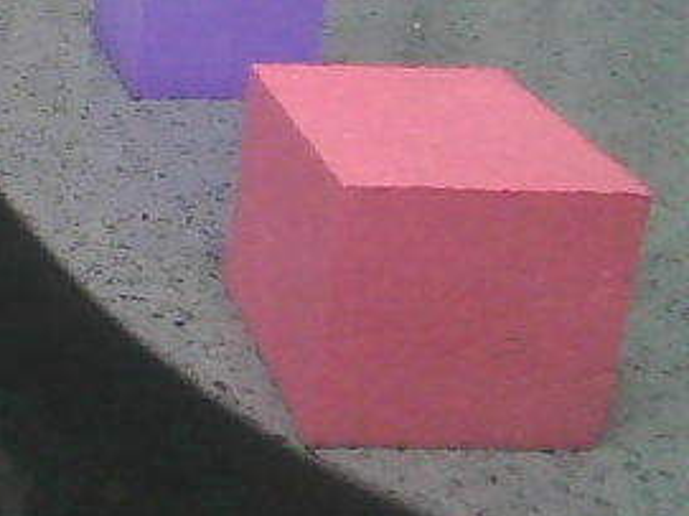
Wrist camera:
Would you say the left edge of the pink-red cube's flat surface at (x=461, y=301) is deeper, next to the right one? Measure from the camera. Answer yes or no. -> No.
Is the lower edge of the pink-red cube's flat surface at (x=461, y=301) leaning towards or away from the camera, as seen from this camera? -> Away from the camera.
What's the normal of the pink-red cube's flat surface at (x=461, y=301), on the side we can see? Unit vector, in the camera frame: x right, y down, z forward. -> x=0.28, y=0.51, z=-0.81
